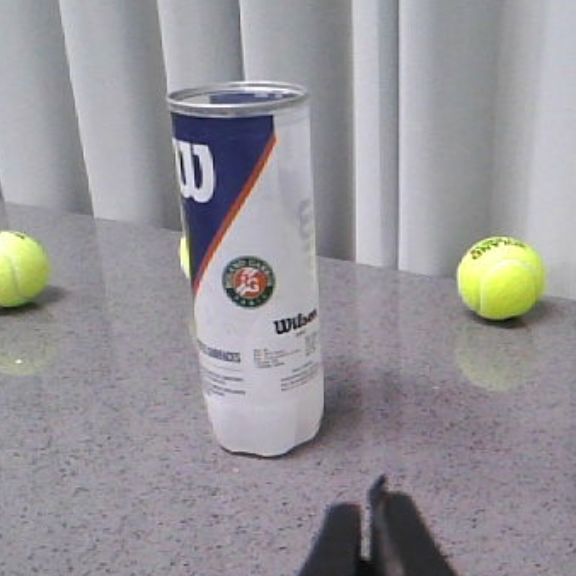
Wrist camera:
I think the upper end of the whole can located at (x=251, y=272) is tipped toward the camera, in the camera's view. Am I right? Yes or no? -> Yes
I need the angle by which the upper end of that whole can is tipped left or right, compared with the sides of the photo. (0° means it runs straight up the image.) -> Left by 4 degrees
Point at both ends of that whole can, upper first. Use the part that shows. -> (x=238, y=82) and (x=263, y=455)
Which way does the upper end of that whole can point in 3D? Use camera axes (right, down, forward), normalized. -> x=-0.04, y=-0.92, z=-0.40
